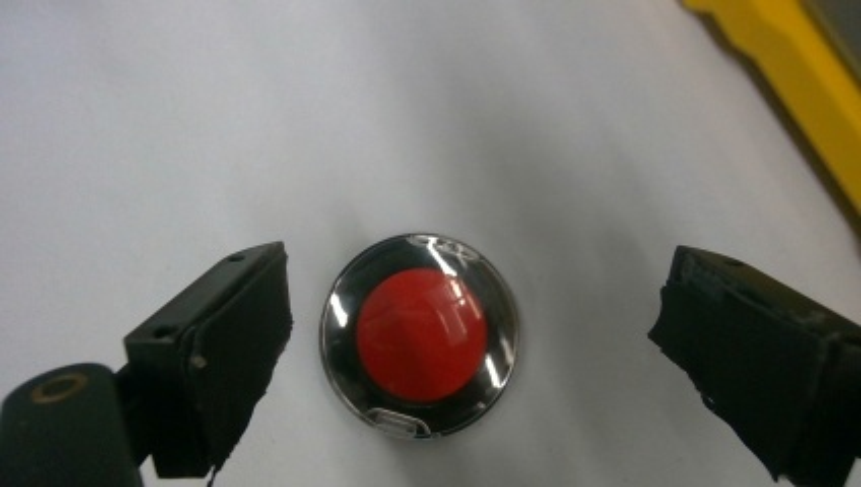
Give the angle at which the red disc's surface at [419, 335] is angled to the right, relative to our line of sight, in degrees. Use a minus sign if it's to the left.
2
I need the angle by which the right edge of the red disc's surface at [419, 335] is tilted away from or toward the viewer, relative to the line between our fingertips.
3 degrees away
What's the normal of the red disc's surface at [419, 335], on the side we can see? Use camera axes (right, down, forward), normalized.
[0.06, -0.18, -0.98]
